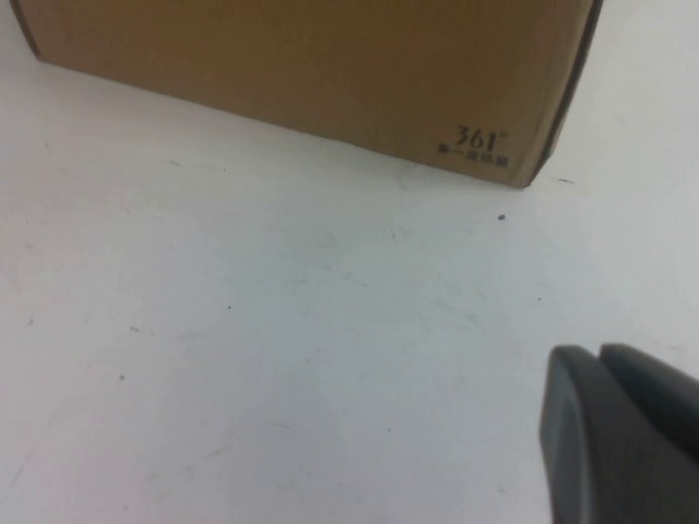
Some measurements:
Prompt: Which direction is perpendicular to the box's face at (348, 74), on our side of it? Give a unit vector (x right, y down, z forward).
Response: [-0.34, 0.76, -0.55]

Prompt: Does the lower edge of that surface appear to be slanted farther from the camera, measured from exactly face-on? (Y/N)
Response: Y

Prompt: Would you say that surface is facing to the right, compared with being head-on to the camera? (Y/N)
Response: N

